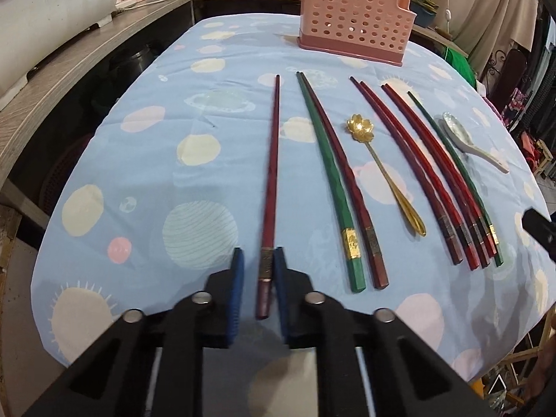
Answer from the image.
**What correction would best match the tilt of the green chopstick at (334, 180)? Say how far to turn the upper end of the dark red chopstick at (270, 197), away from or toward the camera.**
0°.

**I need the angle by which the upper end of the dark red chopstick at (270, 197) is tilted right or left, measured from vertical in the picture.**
4° right.

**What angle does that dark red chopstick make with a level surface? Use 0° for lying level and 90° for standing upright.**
0°.

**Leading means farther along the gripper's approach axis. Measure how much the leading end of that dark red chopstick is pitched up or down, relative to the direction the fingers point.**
42° up.

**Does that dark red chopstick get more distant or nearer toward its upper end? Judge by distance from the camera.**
More distant.

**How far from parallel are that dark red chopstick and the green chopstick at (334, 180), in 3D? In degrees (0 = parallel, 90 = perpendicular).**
7°.

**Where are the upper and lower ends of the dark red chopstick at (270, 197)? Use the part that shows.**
(277, 75) and (261, 319)

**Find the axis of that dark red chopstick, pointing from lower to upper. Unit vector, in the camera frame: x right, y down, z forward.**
x=0.04, y=-0.87, z=0.49

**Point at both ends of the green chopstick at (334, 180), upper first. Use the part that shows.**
(297, 72) and (359, 292)

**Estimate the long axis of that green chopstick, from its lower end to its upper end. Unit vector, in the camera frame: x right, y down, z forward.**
x=-0.09, y=-0.87, z=0.49

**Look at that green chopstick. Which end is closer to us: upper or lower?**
The lower end.

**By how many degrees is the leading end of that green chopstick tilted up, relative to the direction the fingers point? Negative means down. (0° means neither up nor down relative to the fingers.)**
41

